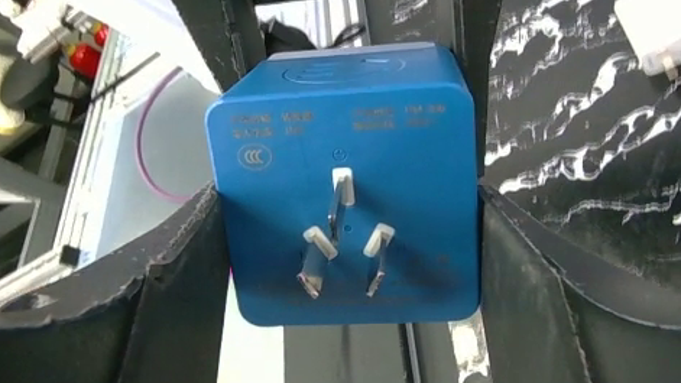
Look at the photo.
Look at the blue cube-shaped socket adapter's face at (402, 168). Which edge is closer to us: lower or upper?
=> The upper edge
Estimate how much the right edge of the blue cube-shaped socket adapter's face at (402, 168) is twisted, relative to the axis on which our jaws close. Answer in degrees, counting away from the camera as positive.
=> -2
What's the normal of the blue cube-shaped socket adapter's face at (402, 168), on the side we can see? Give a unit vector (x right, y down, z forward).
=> [-0.07, 0.35, -0.94]
